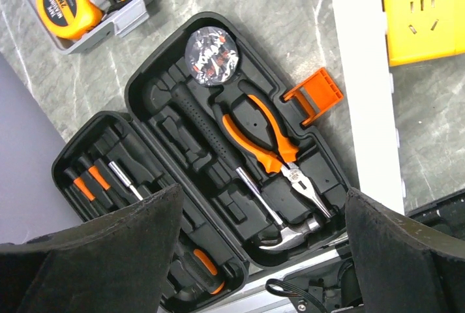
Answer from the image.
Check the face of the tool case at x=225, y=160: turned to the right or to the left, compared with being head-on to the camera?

Left

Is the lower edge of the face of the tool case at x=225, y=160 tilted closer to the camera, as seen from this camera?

No

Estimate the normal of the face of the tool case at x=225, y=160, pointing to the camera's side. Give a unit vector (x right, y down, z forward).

(-0.34, 0.29, -0.89)

